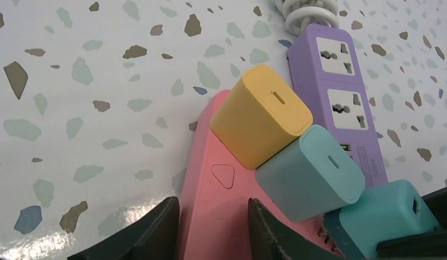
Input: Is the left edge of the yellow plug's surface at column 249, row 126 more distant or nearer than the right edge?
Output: More distant
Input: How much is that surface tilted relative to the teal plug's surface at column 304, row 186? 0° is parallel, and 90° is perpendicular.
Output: 3°
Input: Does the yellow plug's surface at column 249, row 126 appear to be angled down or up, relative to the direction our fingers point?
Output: Up
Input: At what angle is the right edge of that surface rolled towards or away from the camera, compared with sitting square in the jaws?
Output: Towards by 34°
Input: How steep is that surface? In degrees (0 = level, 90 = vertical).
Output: 74°
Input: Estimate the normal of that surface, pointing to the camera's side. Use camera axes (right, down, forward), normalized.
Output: x=-0.56, y=0.41, z=-0.72
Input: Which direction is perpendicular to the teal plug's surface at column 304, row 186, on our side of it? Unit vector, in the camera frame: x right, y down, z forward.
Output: x=-0.60, y=0.40, z=-0.69
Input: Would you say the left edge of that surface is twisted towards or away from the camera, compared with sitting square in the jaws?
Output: Away
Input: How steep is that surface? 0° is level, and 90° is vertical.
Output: 76°
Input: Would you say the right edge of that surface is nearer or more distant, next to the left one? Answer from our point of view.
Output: Nearer
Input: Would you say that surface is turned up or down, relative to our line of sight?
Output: Down
